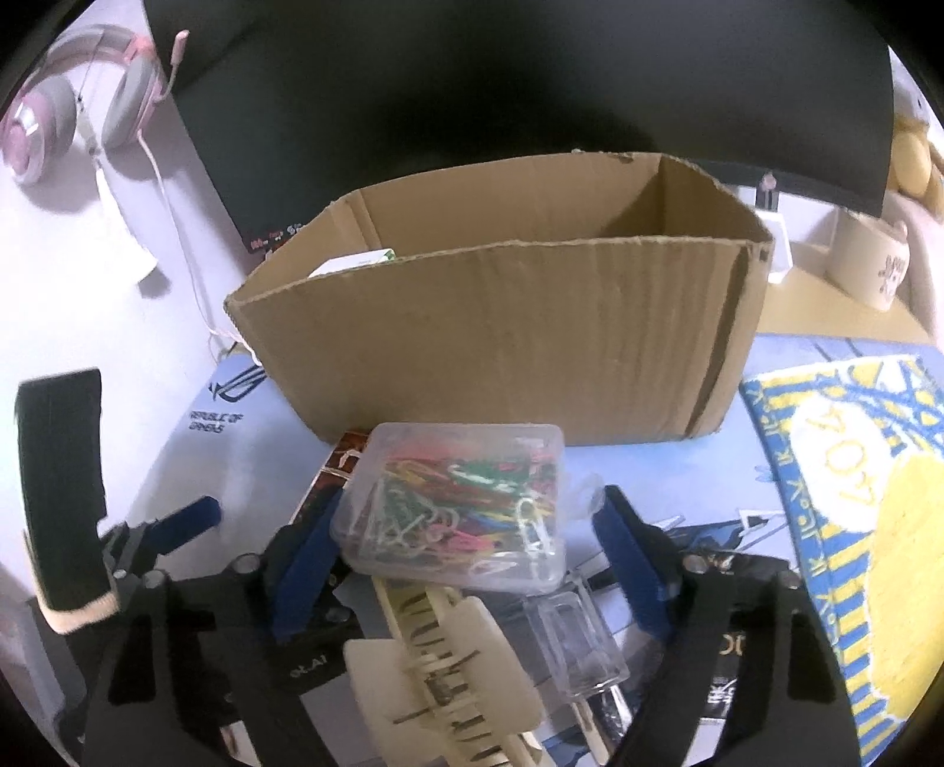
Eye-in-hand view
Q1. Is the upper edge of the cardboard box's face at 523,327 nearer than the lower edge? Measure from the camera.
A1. yes

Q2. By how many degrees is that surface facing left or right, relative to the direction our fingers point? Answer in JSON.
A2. {"direction": "left", "degrees": 9}

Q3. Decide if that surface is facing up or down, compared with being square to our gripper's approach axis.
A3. down

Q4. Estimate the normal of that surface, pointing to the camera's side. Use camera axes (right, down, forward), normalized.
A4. [-0.12, 0.74, -0.66]

